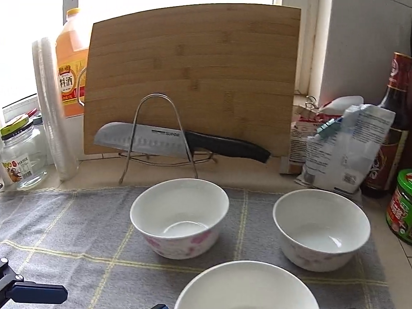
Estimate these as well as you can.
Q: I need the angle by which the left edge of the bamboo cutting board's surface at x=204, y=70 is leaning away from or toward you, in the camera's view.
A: 11° away from me
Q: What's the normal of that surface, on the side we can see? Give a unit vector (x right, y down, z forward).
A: [-0.19, 0.10, -0.98]
